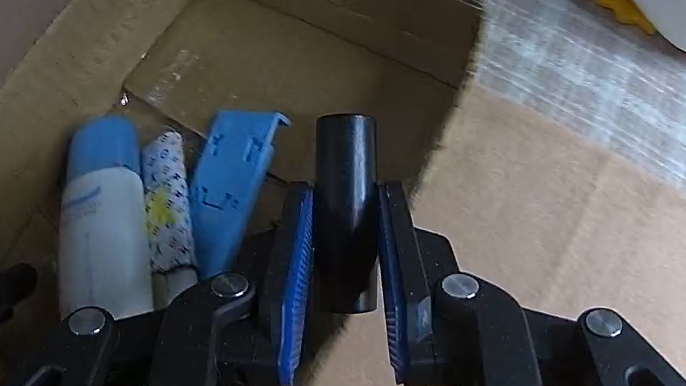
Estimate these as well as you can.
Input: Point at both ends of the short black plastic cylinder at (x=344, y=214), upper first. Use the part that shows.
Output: (x=345, y=114) and (x=344, y=313)
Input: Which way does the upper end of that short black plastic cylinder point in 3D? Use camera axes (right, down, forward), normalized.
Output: [0.01, -1.00, 0.01]
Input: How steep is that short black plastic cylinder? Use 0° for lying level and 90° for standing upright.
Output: 16°
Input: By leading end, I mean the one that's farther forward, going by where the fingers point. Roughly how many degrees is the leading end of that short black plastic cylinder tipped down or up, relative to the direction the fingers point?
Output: Up by 60°
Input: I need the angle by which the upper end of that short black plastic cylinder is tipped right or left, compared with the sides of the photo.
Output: 0°
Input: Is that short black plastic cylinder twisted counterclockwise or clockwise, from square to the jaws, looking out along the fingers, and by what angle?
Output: 0°
